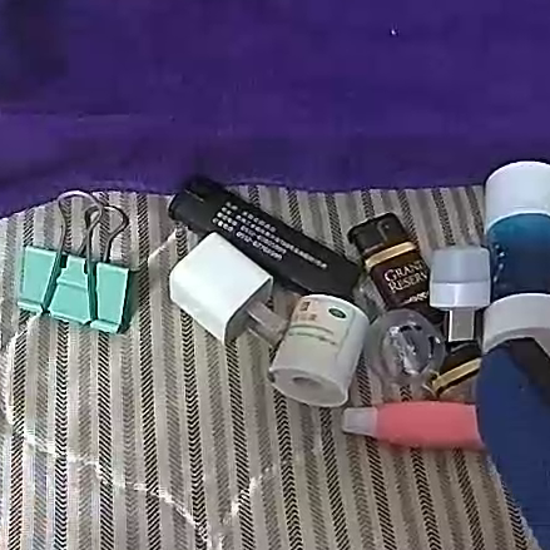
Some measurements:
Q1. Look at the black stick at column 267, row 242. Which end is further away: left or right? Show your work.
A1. Ends: left column 177, row 189; right column 357, row 293
Axis, right to left (right, down, forward): [-0.85, -0.50, 0.15]
Result: The left end.

